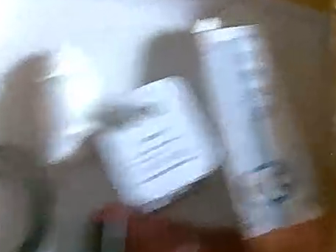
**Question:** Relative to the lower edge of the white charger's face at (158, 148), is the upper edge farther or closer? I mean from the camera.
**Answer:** Farther.

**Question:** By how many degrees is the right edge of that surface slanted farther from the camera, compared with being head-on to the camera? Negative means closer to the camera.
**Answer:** -3

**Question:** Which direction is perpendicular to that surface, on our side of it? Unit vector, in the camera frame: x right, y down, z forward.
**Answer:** (-0.03, -0.39, -0.92)

